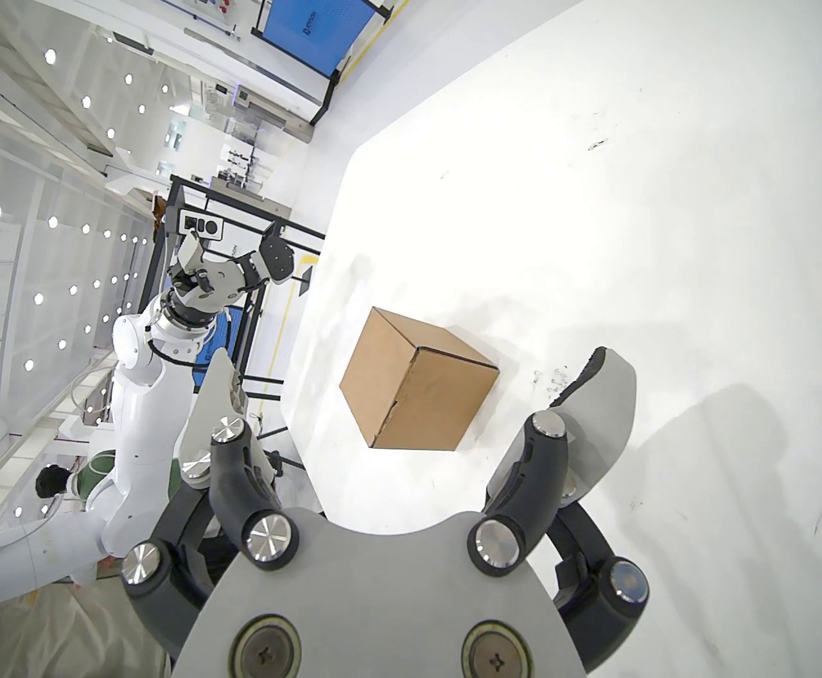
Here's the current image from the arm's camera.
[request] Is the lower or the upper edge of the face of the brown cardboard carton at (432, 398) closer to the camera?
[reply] Upper
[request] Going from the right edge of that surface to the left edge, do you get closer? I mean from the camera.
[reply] Yes
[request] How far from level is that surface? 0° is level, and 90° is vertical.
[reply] 89°
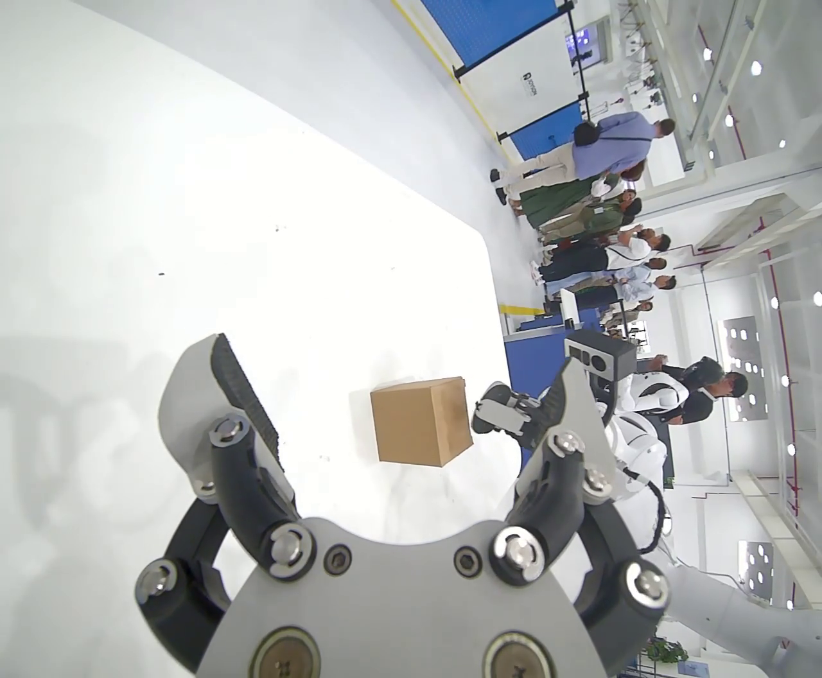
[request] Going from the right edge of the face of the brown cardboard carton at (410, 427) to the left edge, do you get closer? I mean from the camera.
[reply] No
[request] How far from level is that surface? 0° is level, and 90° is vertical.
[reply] 87°
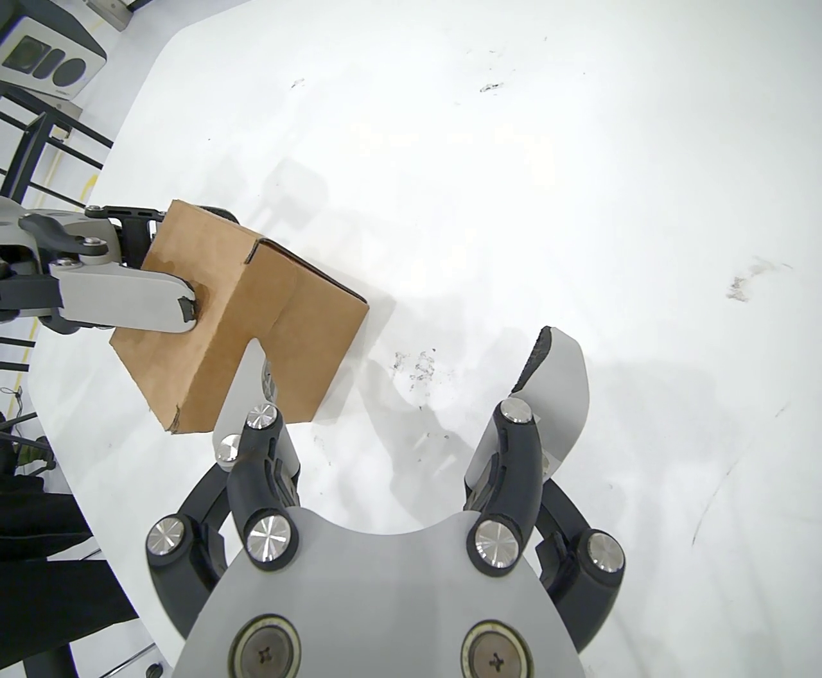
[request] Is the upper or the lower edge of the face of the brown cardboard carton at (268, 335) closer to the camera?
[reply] Upper
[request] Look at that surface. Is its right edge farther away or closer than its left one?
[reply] Farther away
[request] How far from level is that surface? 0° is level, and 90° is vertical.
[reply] 88°
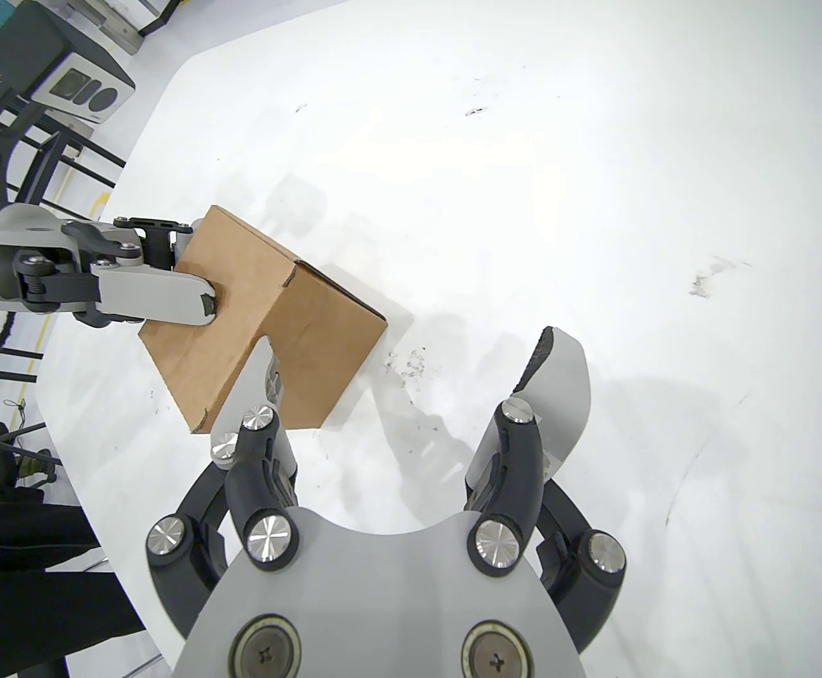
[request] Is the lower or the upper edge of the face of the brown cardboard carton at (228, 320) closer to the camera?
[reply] Lower
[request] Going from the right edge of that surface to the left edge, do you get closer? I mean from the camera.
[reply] No
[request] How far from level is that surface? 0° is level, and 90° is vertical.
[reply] 1°
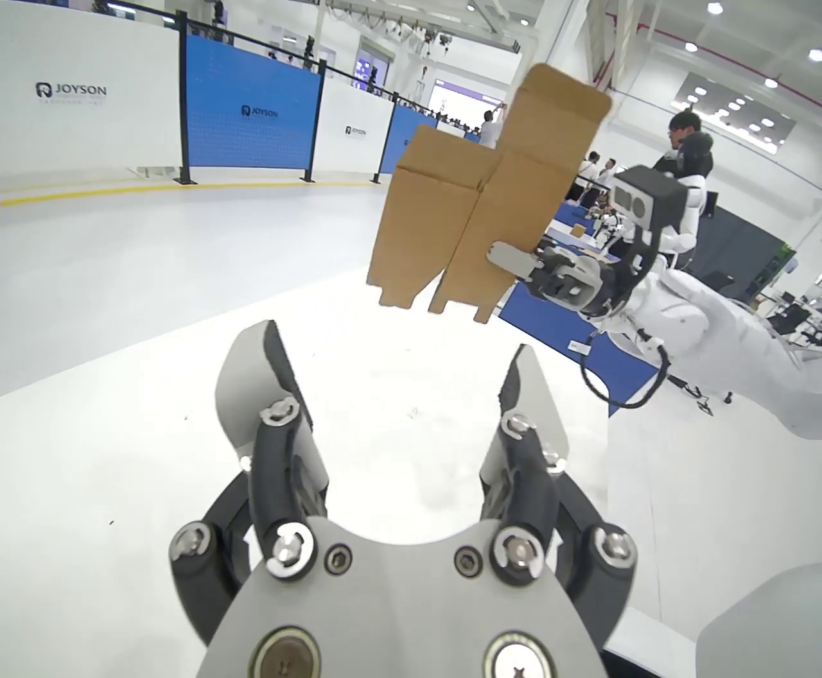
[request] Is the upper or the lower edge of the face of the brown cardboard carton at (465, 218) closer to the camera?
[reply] Upper
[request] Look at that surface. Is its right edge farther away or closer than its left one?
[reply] Farther away
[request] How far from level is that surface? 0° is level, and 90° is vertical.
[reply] 87°
